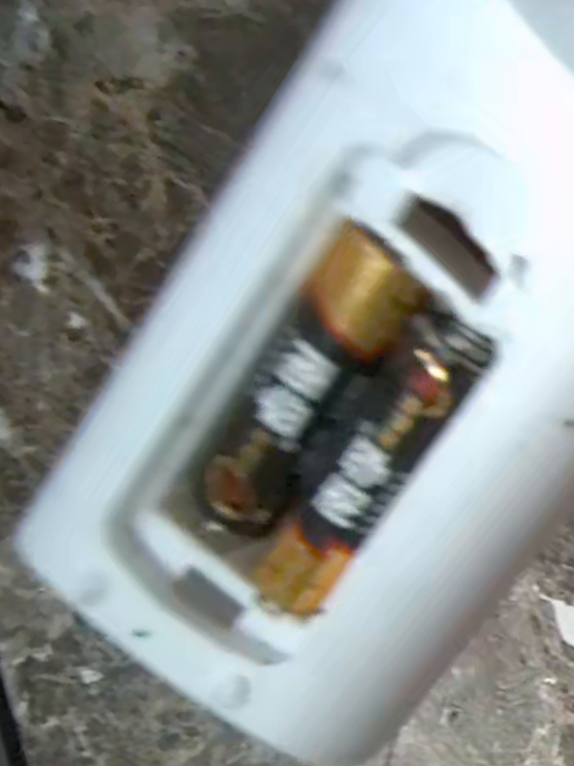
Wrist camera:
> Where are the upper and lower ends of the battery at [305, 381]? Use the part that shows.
[388, 244] and [218, 523]
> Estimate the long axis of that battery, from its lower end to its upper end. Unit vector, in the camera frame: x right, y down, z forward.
(0.43, -0.76, -0.50)
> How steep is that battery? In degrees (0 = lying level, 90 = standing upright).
27 deg.
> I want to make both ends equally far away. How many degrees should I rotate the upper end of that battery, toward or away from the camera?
Turn it 30 deg away from the camera.
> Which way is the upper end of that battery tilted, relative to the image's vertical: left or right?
Right.
